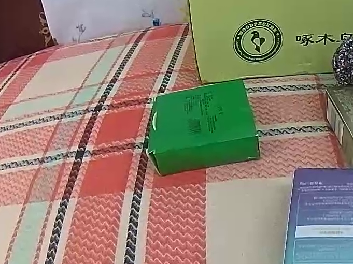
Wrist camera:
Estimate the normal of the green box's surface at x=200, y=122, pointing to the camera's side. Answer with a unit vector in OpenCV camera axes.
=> x=-0.20, y=-0.75, z=-0.64
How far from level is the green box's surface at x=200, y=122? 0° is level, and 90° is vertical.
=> 3 degrees
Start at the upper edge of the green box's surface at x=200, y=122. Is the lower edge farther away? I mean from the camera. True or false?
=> False
